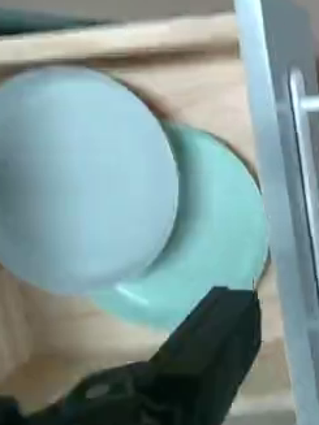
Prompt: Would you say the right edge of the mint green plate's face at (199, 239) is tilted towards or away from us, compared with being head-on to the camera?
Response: towards us

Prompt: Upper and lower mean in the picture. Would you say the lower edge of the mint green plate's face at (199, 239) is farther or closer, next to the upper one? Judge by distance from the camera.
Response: farther

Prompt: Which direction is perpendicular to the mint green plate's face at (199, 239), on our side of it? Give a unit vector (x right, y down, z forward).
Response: x=-0.45, y=0.30, z=-0.84

